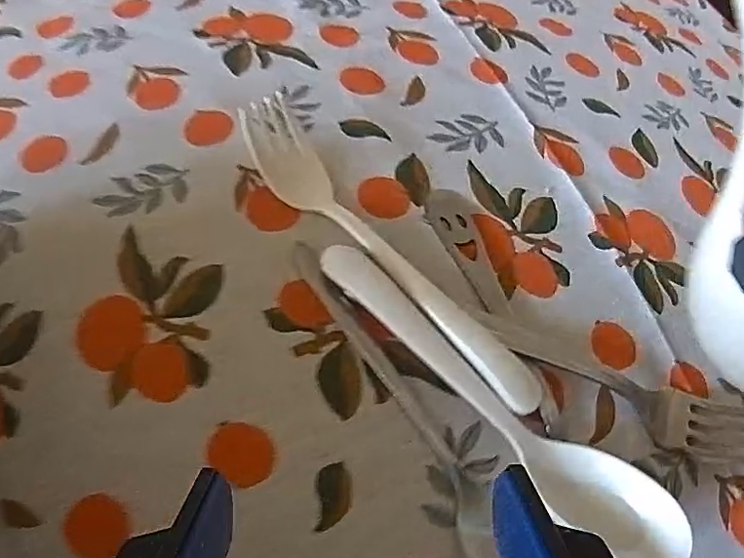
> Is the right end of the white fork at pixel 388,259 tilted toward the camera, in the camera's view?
yes
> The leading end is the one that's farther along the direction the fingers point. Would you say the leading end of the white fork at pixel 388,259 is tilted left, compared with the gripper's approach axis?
yes
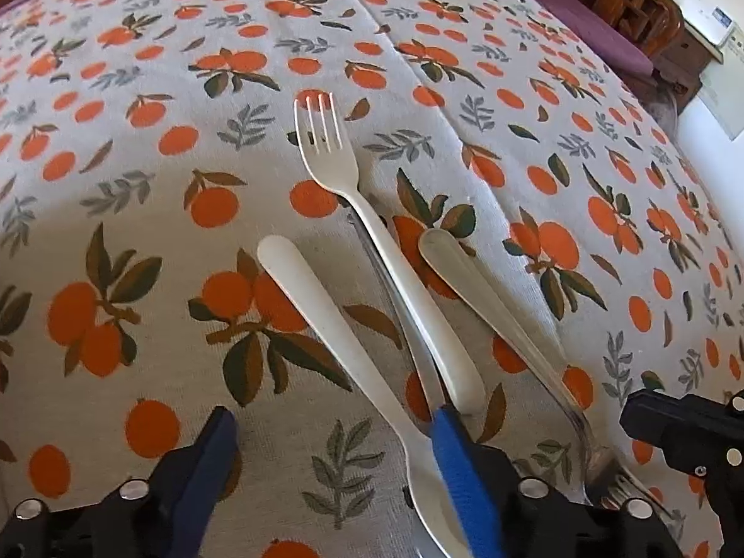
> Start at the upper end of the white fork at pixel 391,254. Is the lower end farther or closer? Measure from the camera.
closer
